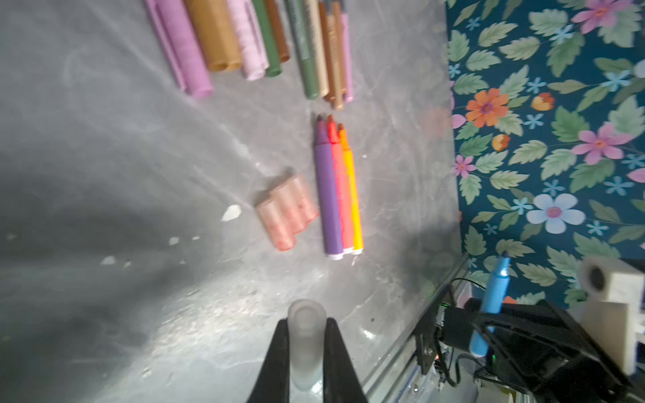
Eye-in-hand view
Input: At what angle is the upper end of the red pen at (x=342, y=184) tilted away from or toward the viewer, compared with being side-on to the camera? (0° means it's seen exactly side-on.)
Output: 2 degrees toward
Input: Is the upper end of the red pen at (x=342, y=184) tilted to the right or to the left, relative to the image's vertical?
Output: Left
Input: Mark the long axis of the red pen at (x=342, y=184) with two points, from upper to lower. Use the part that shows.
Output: (x=332, y=114) and (x=351, y=252)
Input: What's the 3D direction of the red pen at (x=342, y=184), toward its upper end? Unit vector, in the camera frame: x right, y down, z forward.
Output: (-0.16, -0.98, -0.09)
